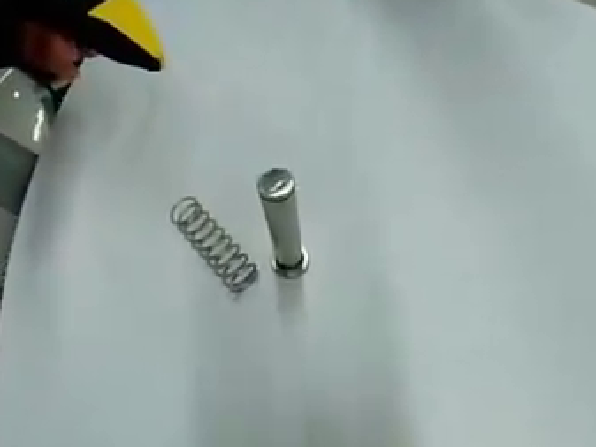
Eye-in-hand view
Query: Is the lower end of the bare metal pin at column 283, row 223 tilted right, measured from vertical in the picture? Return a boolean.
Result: True
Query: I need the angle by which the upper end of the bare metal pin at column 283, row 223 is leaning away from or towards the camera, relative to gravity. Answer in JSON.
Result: {"direction": "none", "degrees": 0}
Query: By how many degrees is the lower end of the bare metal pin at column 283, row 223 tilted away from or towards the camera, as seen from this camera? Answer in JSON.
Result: {"direction": "away", "degrees": 60}
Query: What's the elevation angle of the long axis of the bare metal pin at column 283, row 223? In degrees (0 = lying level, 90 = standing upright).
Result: 89 deg
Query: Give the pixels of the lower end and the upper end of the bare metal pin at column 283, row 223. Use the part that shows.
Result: column 294, row 277 and column 272, row 168
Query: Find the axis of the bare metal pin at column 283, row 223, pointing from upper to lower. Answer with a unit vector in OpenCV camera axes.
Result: [0.07, 0.53, 0.85]
